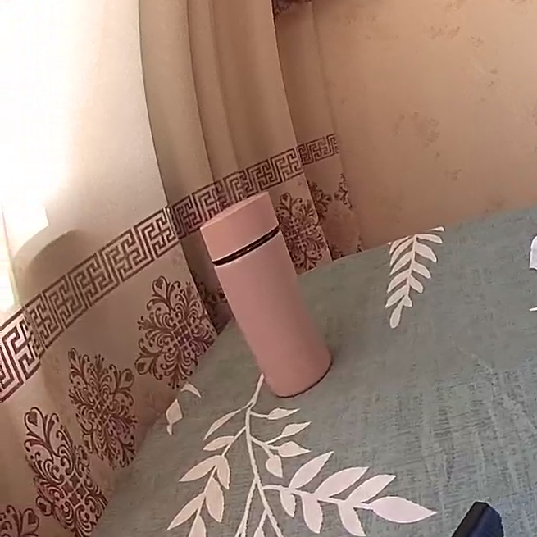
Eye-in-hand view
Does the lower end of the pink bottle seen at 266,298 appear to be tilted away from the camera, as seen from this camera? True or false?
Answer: True
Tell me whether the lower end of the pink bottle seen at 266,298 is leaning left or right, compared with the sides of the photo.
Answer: Right
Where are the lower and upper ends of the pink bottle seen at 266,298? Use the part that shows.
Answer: 306,389 and 234,204
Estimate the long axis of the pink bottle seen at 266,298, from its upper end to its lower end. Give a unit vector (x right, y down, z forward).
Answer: (0.38, 0.90, 0.23)
